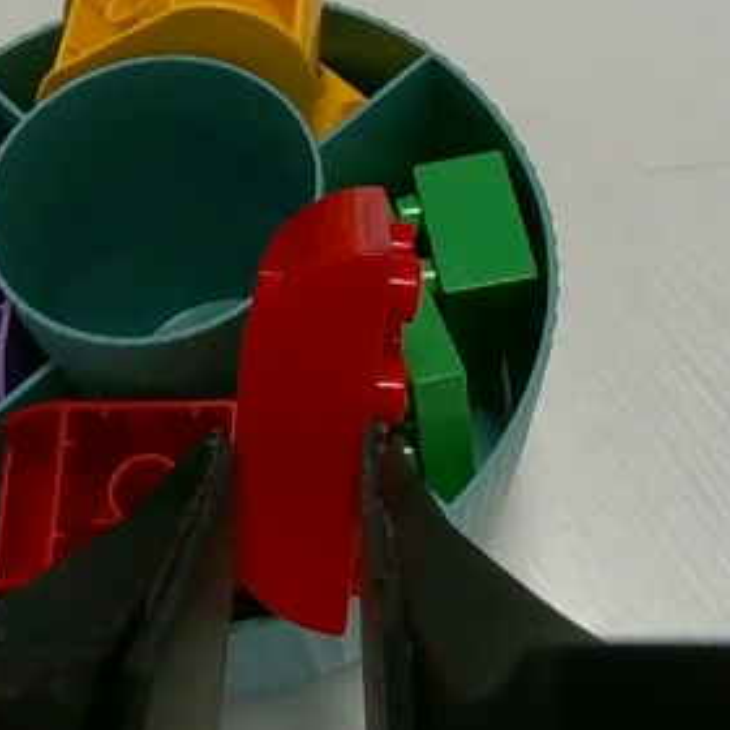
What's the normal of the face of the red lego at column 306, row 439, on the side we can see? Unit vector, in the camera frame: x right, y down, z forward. (0.01, 0.37, -0.93)
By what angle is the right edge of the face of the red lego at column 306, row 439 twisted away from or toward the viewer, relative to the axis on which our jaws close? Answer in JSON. {"direction": "none", "degrees": 0}
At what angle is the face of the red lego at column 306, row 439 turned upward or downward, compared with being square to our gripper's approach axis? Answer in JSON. {"direction": "up", "degrees": 30}
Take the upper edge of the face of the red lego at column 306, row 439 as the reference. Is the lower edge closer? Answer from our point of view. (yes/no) No
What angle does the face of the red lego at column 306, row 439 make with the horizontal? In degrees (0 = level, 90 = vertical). 48 deg
